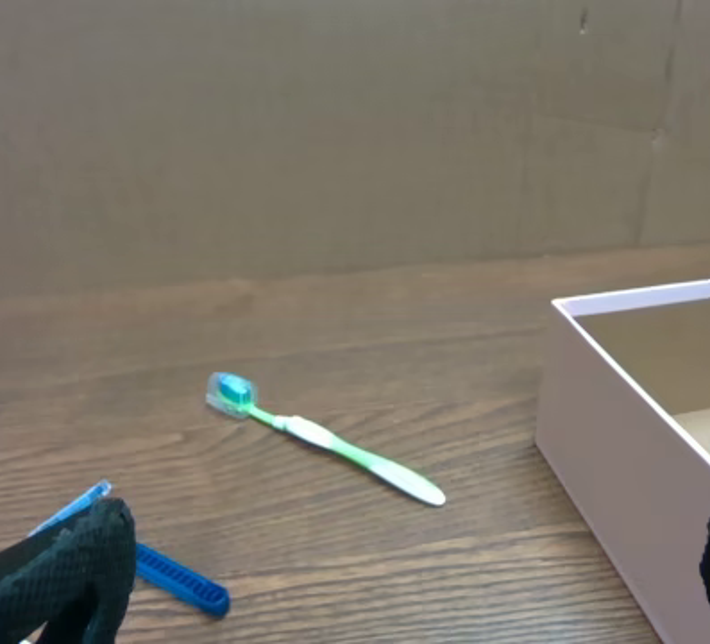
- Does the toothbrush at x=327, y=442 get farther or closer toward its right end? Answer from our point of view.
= Closer.
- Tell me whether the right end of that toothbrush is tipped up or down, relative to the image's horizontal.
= Down.
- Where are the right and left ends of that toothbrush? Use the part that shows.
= x=446, y=496 and x=205, y=386
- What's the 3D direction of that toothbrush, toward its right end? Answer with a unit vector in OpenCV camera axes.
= [0.79, 0.26, -0.55]
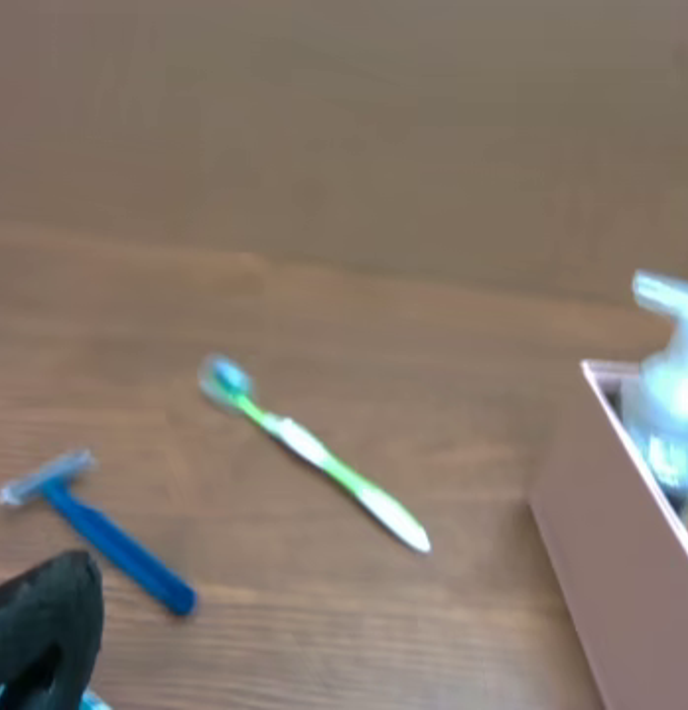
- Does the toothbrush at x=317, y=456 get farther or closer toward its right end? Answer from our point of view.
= Closer.
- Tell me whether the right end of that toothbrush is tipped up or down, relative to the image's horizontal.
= Down.
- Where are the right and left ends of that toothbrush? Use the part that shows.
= x=434, y=544 and x=199, y=366
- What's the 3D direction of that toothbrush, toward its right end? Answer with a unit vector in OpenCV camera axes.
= [0.68, 0.42, -0.60]
